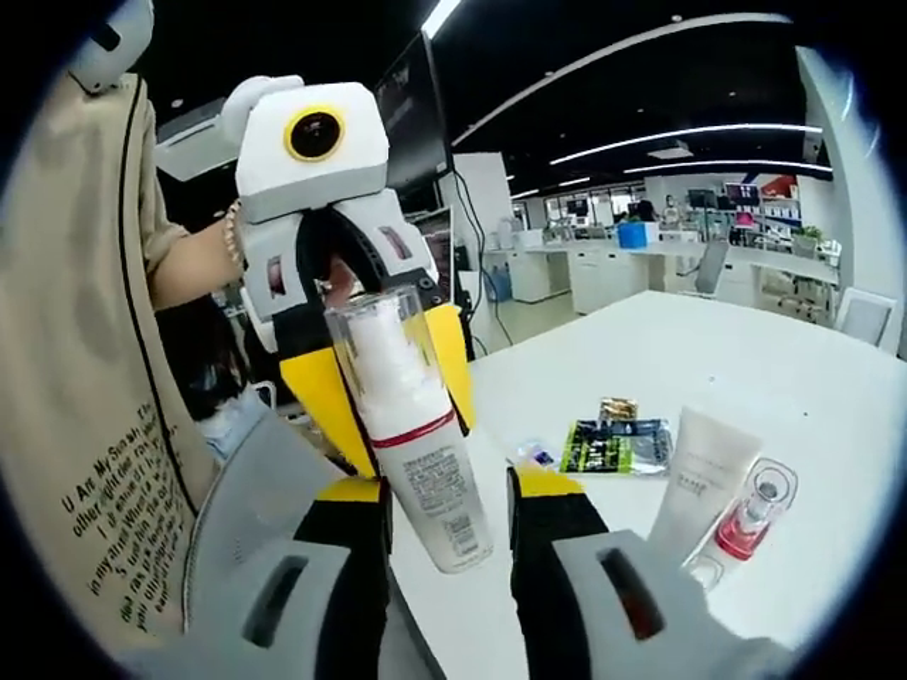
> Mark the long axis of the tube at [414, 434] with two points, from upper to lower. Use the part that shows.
[371, 294] and [467, 568]
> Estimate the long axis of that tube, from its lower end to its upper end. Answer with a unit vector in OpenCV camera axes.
(-0.24, -0.95, -0.22)
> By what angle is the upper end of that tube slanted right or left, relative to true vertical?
left by 1 deg
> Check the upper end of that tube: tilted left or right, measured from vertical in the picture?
left
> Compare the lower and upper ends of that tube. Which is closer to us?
upper
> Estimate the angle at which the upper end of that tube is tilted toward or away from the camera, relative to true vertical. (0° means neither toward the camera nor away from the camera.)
away by 7 deg
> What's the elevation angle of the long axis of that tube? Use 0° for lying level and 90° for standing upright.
83 deg
